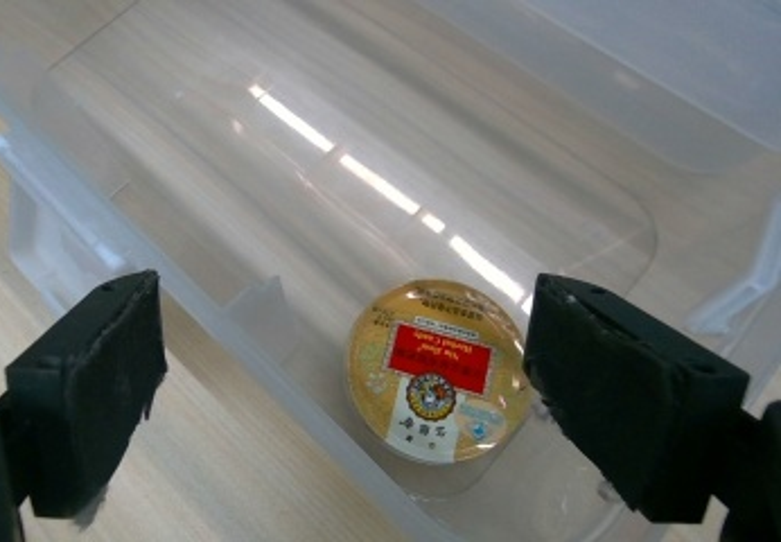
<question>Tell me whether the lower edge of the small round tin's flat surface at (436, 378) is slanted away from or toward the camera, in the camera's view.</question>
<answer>Toward</answer>
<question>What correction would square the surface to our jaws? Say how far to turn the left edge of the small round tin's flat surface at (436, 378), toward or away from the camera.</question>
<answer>Turn it 5 degrees toward the camera</answer>
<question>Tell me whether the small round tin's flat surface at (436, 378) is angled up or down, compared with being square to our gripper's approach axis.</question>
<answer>Up</answer>
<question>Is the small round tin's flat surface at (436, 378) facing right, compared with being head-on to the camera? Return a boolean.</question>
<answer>True</answer>
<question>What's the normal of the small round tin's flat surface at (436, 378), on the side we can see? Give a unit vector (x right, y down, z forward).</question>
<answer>x=0.10, y=-0.35, z=-0.93</answer>
